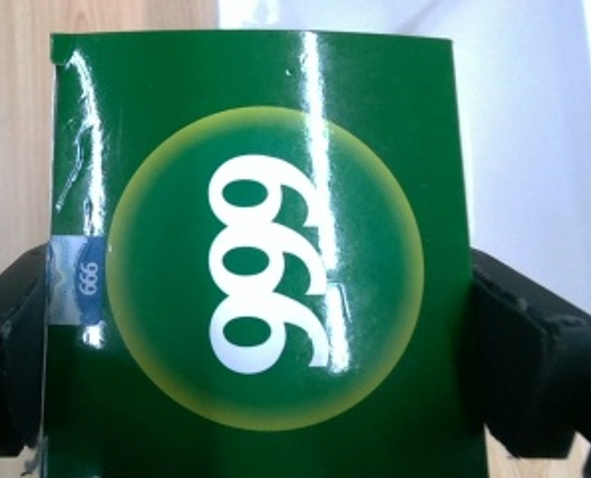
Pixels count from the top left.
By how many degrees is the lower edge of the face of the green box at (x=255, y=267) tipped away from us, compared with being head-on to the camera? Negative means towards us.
0

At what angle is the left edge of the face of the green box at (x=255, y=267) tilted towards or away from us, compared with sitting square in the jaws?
towards us by 1°

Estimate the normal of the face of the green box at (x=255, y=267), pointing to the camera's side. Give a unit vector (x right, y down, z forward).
(0.20, -0.06, -0.98)

